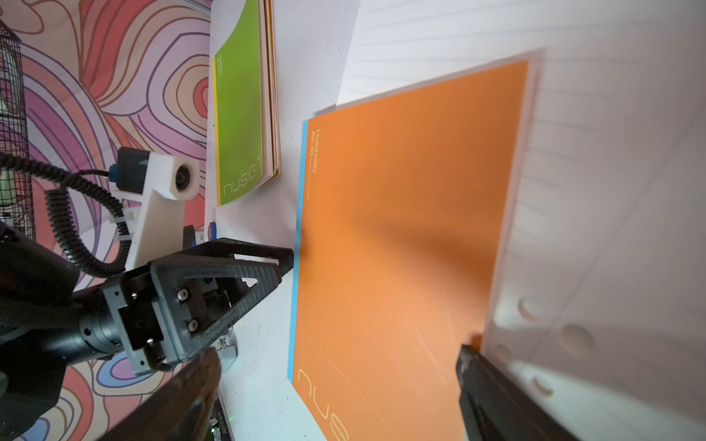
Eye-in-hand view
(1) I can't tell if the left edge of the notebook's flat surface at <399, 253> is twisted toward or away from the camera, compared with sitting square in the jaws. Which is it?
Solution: Away
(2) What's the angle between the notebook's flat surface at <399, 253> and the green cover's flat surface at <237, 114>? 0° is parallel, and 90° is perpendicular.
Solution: 5 degrees
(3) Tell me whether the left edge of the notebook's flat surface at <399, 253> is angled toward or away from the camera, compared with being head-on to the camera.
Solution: Away
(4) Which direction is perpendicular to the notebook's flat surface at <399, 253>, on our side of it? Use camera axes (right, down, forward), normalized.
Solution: (-0.75, 0.00, -0.66)
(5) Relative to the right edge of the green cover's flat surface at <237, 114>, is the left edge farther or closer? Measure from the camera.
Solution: Farther
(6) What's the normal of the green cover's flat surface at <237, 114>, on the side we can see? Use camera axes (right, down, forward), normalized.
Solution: (-0.69, -0.01, -0.73)
